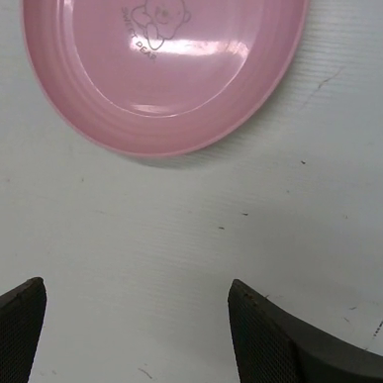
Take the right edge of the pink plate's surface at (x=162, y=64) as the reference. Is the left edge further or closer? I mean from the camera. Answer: Further
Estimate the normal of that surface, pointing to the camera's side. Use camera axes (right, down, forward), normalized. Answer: x=-0.20, y=0.15, z=-0.97
